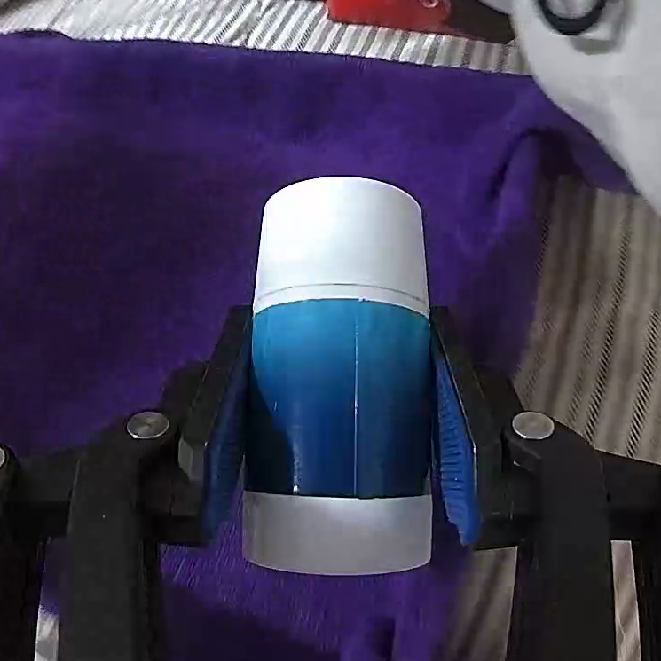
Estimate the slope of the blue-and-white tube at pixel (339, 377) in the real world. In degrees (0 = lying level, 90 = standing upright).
9 deg

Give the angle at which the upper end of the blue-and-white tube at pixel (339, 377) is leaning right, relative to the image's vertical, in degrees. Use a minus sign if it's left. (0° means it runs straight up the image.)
0

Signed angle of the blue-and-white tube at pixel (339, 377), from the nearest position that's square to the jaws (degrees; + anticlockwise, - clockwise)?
0

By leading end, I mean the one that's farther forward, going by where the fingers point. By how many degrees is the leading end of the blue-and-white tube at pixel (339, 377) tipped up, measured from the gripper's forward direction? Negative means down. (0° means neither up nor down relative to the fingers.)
50

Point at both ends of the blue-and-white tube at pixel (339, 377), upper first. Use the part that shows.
(338, 177) and (340, 574)

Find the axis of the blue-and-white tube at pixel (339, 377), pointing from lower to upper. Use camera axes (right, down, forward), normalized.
(0.00, -0.99, 0.17)

